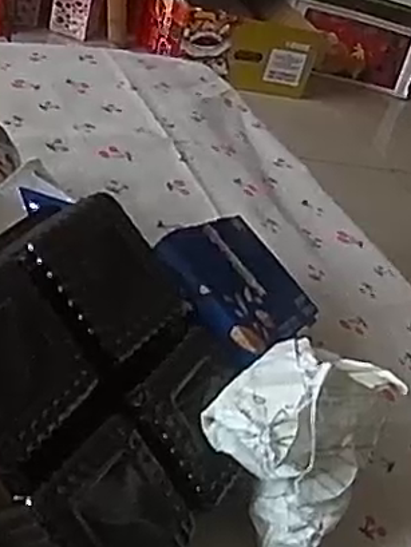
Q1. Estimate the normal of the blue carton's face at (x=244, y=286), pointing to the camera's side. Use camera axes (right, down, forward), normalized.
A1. x=0.69, y=-0.63, z=-0.36

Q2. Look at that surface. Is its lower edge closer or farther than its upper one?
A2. Closer.

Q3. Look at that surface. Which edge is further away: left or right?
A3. Right.

